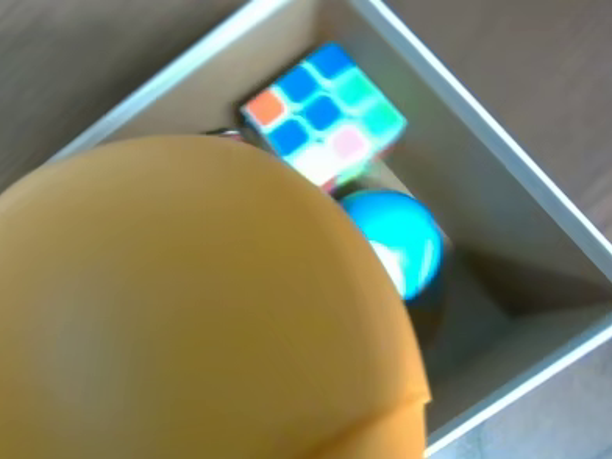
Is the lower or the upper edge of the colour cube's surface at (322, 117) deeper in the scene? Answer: The upper edge.
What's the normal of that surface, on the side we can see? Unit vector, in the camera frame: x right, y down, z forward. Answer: x=0.06, y=-0.17, z=-0.98
